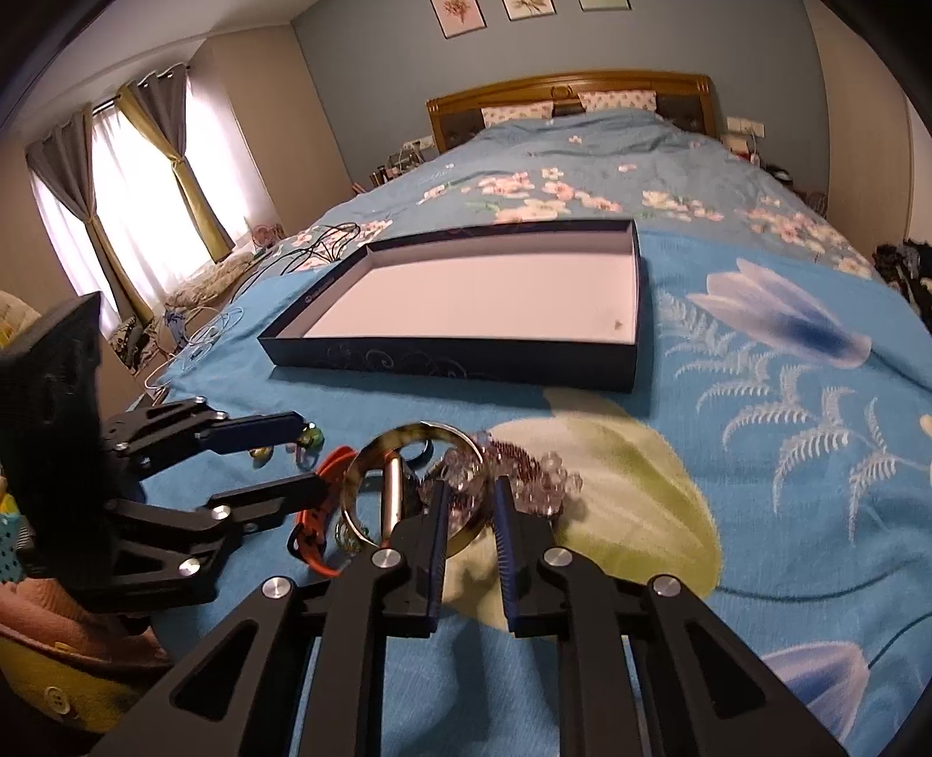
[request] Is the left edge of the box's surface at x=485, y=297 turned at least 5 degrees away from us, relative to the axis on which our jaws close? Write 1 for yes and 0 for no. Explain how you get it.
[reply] Normal (right, down, forward): (-0.26, -0.71, -0.65)
Line between the fingertips: (1.00, 0.00, 0.00)
Result: 1
